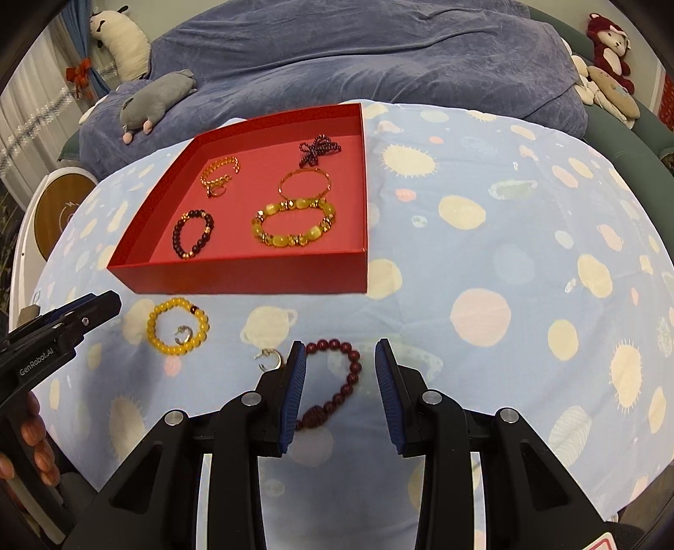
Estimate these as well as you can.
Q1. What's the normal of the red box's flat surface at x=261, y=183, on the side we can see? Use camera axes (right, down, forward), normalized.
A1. [-0.12, -0.54, -0.83]

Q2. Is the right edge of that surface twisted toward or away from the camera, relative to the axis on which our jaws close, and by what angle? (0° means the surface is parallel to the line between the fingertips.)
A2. toward the camera by 7 deg

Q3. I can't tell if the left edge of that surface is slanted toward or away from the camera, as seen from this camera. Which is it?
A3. away from the camera

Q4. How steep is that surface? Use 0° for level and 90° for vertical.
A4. 0 deg

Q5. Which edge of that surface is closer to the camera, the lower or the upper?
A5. the lower edge

